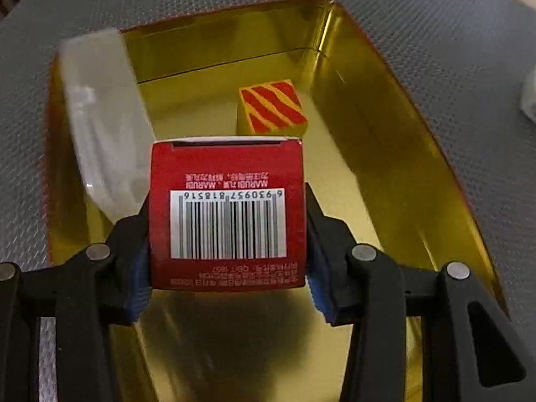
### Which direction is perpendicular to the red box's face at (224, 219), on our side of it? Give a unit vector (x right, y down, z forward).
[0.12, -0.01, -0.99]

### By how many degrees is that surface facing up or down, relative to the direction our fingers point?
up by 34°

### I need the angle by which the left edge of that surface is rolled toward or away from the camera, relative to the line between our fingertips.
0°

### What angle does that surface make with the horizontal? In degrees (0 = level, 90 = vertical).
15°

